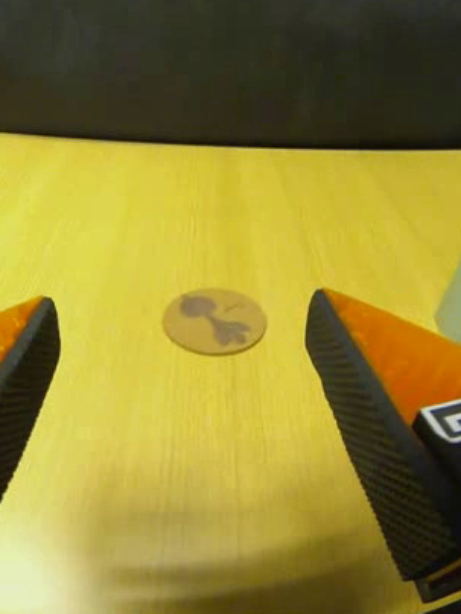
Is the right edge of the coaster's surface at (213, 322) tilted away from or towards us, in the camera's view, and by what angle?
Away from us by 4 degrees.
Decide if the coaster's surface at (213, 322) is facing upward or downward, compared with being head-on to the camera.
Upward.
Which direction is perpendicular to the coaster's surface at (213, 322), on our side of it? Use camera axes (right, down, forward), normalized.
[0.08, -0.68, -0.73]
